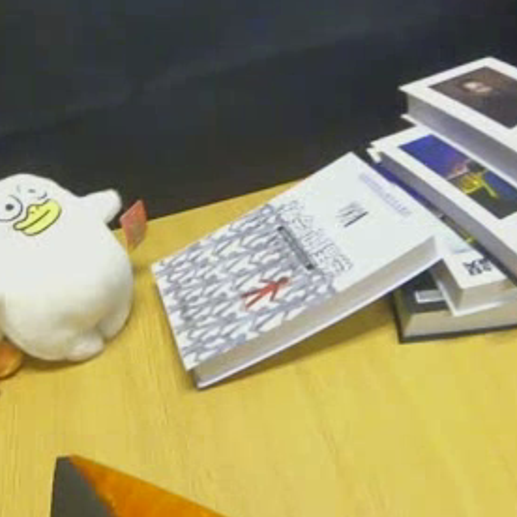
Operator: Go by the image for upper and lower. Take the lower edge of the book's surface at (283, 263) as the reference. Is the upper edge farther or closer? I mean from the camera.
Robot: farther
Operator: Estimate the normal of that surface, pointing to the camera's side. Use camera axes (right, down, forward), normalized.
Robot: [-0.35, -0.69, -0.63]
